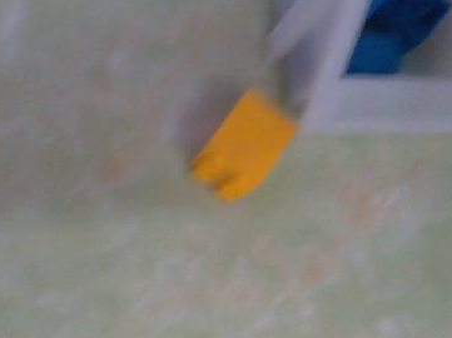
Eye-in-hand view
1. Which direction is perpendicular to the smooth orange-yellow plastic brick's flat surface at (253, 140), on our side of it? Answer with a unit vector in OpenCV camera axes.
[0.34, -0.28, -0.90]
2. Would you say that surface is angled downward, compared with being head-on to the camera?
No.
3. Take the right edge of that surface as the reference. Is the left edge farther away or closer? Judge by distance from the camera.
Closer.
